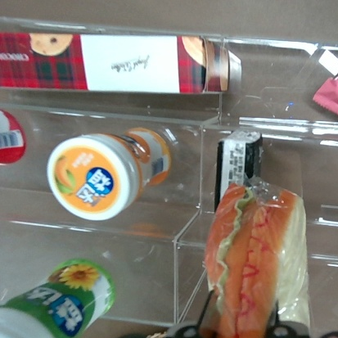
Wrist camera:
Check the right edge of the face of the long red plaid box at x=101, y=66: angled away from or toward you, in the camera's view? Toward me.
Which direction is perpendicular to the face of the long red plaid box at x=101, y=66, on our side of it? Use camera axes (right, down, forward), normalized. (-0.36, 0.21, -0.91)
